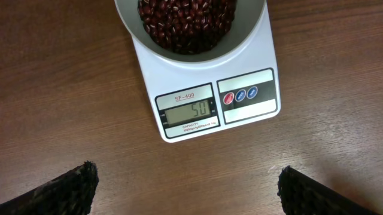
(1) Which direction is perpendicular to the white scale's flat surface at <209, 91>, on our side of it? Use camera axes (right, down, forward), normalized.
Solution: (0.08, 0.25, -0.96)
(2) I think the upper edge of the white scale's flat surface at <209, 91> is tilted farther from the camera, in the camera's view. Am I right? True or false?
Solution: False.
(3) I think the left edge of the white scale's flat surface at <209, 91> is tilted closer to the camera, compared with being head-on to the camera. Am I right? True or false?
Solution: True.
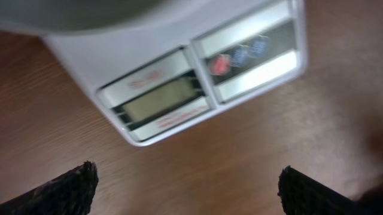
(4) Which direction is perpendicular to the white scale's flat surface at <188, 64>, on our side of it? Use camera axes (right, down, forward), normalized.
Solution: (0.16, 0.50, -0.85)
